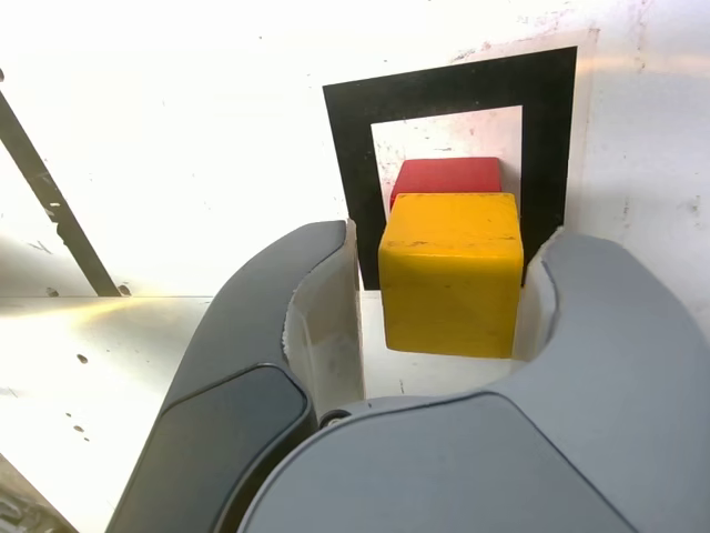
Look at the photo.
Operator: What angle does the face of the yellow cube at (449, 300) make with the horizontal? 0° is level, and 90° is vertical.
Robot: 4°
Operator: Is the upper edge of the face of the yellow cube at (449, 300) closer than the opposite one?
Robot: yes
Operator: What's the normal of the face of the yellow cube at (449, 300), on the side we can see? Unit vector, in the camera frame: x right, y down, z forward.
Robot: x=-0.26, y=0.50, z=-0.83
